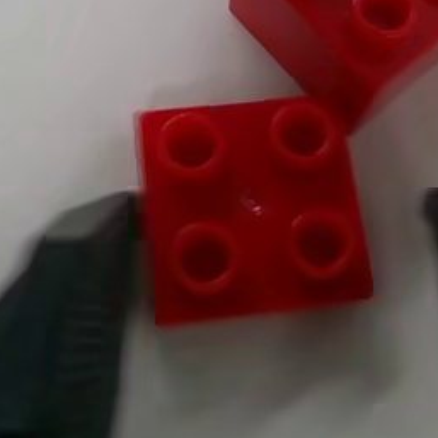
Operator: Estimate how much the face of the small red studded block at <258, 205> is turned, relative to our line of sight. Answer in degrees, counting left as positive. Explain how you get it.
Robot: Normal (right, down, forward): [0.05, -0.23, -0.97]
Result: -6
